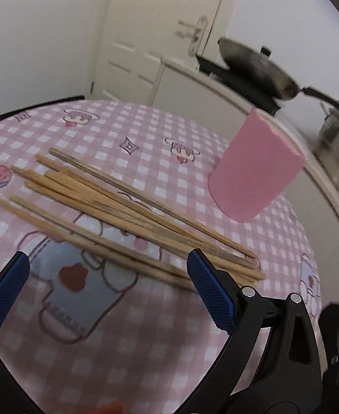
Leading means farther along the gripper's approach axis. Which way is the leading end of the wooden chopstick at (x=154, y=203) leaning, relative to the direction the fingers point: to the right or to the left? left
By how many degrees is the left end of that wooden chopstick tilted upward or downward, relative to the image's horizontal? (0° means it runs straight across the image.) up by 27 degrees
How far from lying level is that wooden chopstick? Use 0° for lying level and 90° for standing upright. 0 degrees
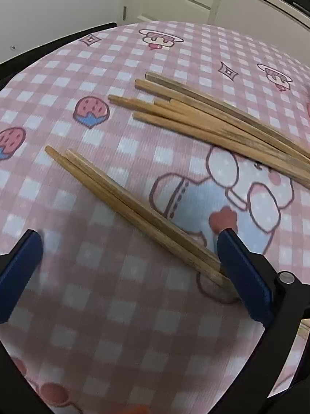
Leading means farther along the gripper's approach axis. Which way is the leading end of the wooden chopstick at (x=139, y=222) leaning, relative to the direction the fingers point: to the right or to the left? left
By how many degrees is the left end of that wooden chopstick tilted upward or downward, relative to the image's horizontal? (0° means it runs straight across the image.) up by 37 degrees
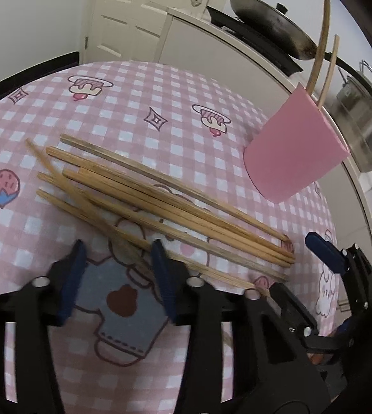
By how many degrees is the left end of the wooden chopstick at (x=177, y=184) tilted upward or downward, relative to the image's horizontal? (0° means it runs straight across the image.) up by 25 degrees
